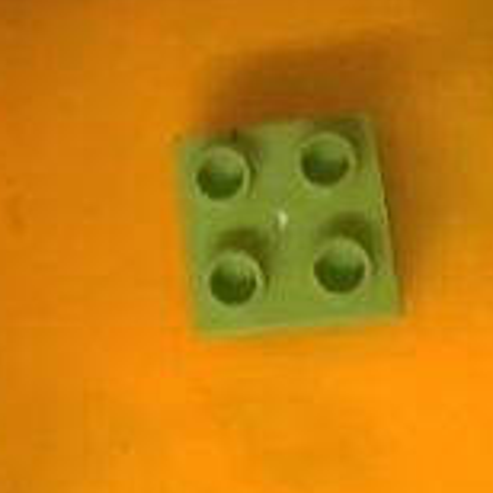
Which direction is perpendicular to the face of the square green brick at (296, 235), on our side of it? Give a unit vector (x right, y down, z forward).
(-0.11, -0.03, -0.99)
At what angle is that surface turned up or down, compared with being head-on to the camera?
Up by 2°.
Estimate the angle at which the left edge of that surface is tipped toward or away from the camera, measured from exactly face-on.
Away by 4°.
